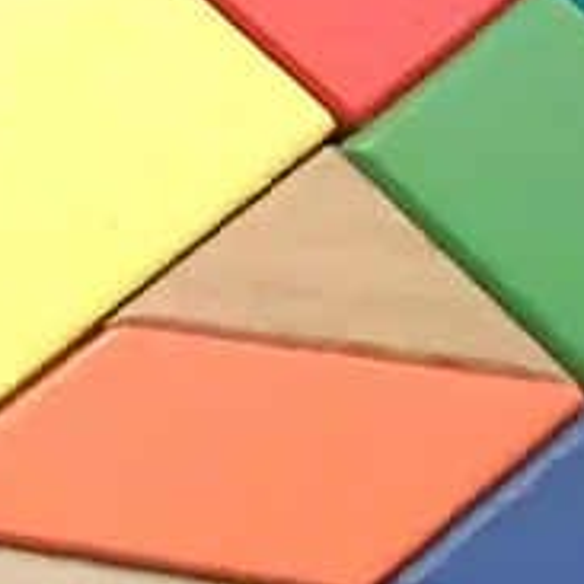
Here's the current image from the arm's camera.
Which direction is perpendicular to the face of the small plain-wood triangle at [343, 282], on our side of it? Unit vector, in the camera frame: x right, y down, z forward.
(0.32, -0.29, -0.90)
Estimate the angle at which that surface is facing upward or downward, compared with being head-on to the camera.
19° upward
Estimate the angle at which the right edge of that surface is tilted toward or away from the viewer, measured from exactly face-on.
21° away from the viewer
